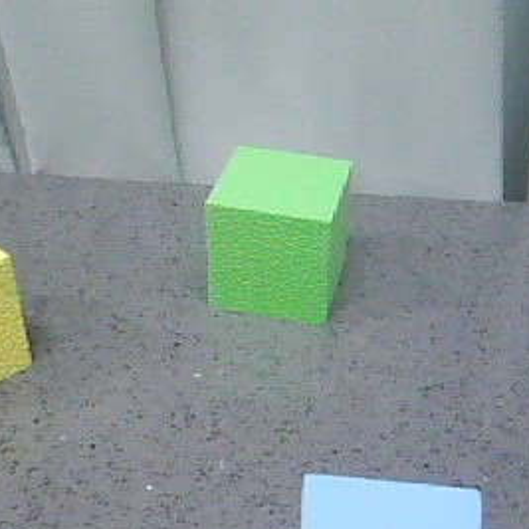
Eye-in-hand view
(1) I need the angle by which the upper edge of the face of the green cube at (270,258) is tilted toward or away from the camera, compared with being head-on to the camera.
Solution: 33° toward the camera
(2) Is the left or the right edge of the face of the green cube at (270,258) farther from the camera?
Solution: The left edge
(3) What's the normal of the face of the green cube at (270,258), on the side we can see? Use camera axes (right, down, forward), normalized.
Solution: [-0.22, 0.54, -0.81]
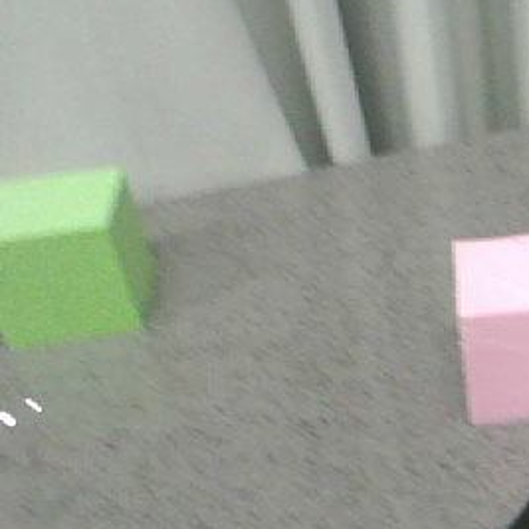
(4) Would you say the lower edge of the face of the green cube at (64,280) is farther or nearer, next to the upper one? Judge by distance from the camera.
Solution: Farther
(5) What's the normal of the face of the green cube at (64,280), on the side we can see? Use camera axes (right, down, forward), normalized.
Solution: [-0.01, 0.53, -0.85]
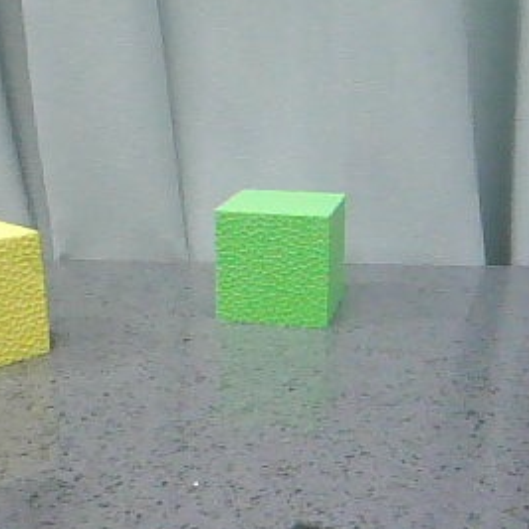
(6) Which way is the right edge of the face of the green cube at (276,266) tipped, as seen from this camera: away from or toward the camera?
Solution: Toward the camera
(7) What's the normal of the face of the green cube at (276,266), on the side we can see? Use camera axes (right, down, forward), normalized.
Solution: [-0.20, 0.26, -0.94]
